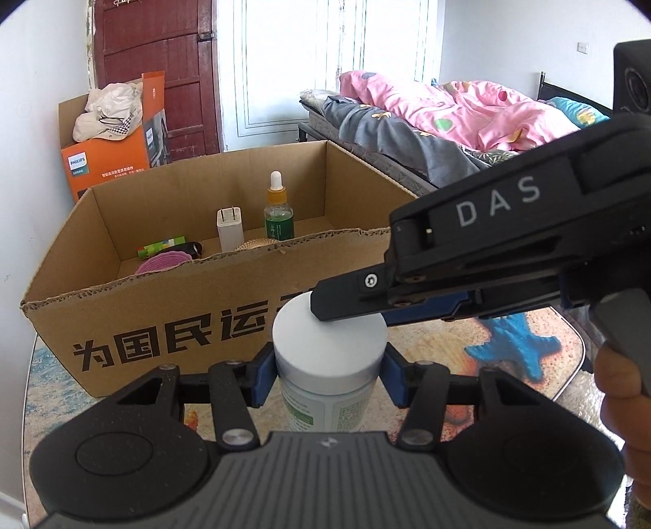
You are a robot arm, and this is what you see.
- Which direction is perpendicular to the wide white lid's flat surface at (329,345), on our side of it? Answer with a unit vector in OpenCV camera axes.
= [0.03, -0.79, -0.62]
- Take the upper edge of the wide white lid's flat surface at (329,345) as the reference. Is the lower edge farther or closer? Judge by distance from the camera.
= Closer
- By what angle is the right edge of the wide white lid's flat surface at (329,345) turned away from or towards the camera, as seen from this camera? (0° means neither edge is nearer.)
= 3° away
